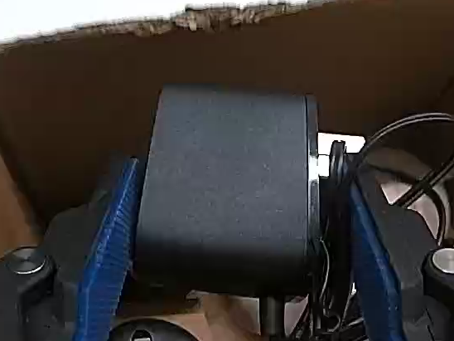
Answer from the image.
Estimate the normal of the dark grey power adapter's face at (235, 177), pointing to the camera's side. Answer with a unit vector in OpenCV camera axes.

(-0.03, -0.46, -0.89)

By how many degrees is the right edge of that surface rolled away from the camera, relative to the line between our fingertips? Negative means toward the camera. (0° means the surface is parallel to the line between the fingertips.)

-1

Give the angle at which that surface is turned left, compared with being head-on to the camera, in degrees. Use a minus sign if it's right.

1

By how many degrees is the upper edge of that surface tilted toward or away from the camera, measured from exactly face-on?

away by 26 deg

